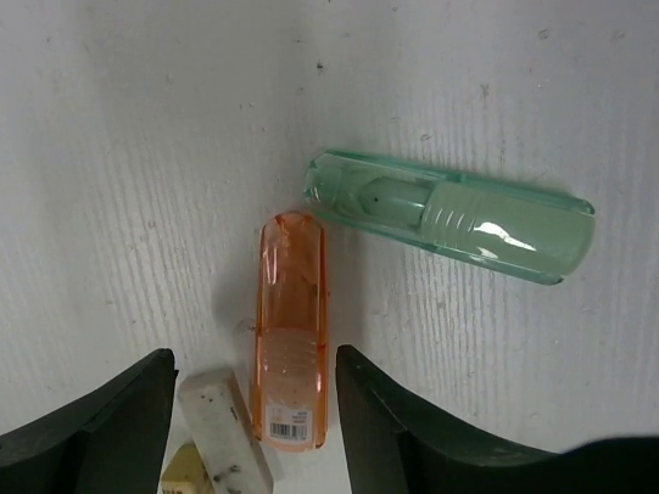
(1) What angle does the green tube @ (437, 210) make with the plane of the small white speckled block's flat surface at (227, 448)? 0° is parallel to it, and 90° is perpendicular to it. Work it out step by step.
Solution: Ends: right (586, 251); left (306, 174)
Axis, left to right (right, down, forward): [0.96, 0.28, -0.01]
Other normal: [0.01, 0.17, -0.98]
Result: 4 degrees.
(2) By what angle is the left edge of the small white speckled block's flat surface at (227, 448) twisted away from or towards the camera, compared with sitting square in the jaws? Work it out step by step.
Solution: Normal (right, down, forward): [0.01, 0.17, -0.98]
Line between the fingertips: [0.99, -0.01, 0.11]
Result: 6 degrees away from the camera.
